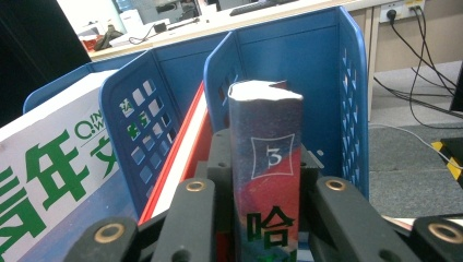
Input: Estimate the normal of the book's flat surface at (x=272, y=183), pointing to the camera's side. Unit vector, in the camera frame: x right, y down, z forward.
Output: (0.04, 0.24, -0.97)
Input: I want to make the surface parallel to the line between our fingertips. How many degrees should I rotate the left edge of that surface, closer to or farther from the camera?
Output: turn it farther from the camera by 2 deg
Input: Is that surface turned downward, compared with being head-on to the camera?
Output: yes
